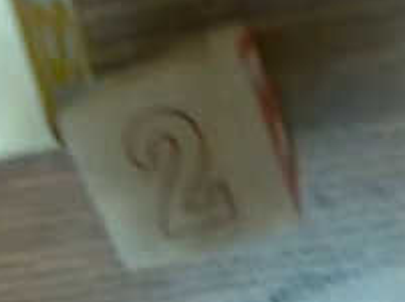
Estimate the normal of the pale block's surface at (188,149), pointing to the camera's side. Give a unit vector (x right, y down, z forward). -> (-0.13, 0.30, -0.95)
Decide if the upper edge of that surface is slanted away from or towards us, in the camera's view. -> Towards
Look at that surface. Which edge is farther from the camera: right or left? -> Left
